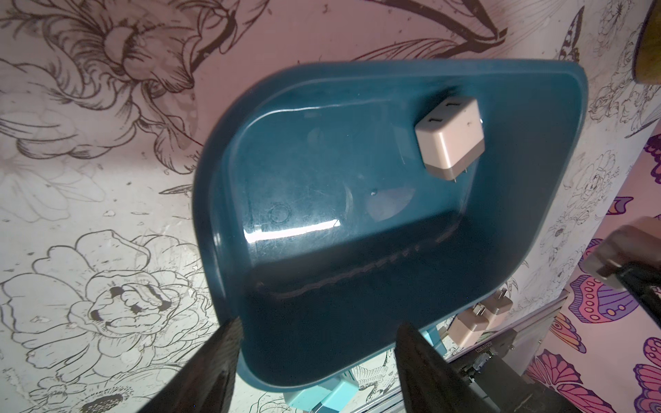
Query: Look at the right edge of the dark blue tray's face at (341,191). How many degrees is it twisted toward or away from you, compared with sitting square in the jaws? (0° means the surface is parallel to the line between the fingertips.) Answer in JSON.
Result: {"direction": "away", "degrees": 23}
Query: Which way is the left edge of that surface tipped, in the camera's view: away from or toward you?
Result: toward
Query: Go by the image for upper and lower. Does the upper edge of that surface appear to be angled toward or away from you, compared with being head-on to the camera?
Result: toward
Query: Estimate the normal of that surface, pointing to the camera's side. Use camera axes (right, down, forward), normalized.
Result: x=0.43, y=0.38, z=-0.82
